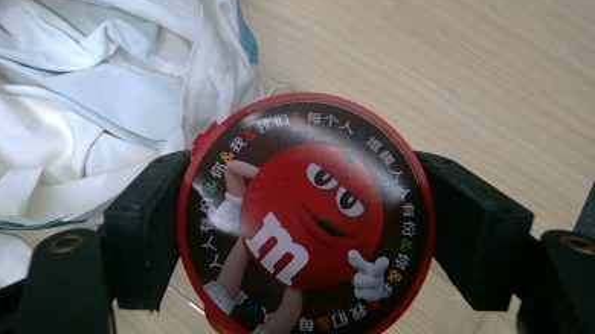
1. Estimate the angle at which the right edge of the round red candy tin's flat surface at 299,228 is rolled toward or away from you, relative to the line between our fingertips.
0°
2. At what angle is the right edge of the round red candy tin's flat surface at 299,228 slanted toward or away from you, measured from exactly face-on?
Away from me by 5°
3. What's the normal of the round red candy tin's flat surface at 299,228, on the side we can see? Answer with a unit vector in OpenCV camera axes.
x=0.09, y=0.03, z=-1.00
